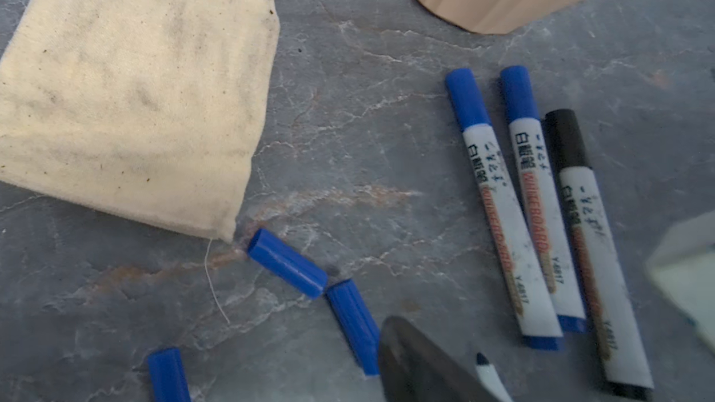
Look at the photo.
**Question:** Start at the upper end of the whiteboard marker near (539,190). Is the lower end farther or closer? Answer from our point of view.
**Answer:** Closer.

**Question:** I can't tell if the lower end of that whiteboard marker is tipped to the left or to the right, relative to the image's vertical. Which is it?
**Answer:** To the right.

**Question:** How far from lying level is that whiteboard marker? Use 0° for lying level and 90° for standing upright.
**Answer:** 1 degree.

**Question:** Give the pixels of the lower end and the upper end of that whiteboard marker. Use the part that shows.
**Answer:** (572,331) and (509,66)

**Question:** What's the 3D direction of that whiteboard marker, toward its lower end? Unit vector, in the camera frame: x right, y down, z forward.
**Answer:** (0.00, 0.95, -0.31)

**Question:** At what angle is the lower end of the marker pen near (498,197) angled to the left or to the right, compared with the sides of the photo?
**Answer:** 17 degrees to the right.

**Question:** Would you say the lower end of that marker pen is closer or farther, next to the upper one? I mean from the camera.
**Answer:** Closer.

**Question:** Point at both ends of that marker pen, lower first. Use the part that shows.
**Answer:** (546,349) and (458,69)

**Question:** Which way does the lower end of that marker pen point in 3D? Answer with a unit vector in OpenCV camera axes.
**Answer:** (0.13, 0.97, -0.21)

